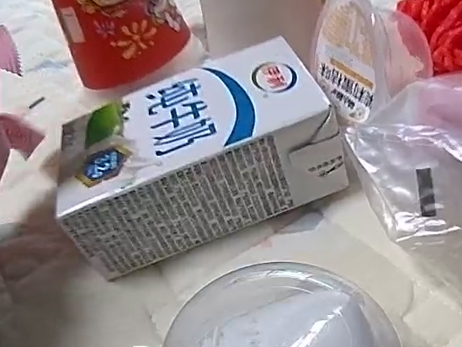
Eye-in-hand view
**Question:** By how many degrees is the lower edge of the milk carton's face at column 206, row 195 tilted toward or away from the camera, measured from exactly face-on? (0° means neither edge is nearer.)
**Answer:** away from the camera by 39 degrees

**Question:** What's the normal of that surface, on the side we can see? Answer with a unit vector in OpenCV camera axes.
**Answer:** x=0.22, y=0.59, z=-0.78

